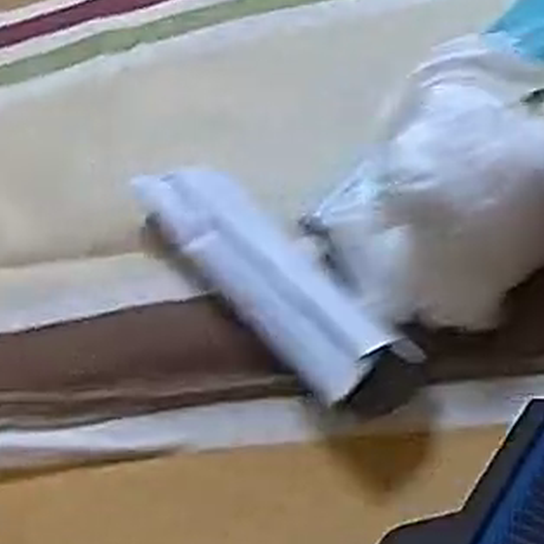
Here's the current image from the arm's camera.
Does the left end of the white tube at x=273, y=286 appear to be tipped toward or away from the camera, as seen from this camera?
Away from the camera.
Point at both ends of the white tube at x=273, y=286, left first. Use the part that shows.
x=151, y=160 and x=403, y=405
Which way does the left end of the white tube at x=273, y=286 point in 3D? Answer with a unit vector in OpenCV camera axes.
[-0.49, -0.44, 0.76]
